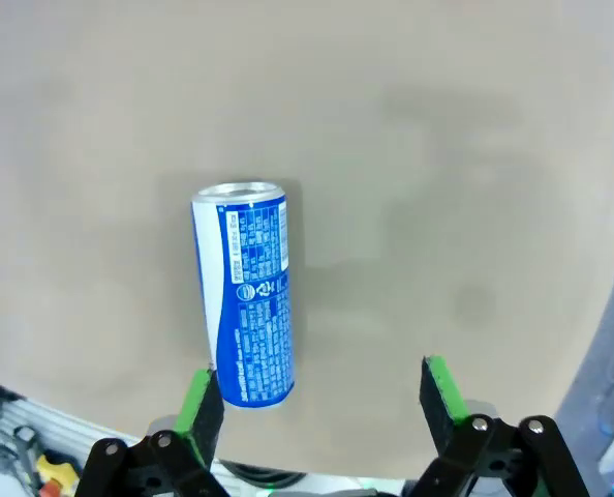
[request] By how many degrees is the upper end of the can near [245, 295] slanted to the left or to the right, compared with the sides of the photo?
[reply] to the left by 6 deg
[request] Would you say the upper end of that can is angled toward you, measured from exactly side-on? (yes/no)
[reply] yes
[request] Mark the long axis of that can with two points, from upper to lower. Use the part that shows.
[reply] [236, 182] and [260, 407]
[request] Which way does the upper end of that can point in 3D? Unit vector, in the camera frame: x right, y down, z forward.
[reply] x=-0.03, y=-0.95, z=-0.31
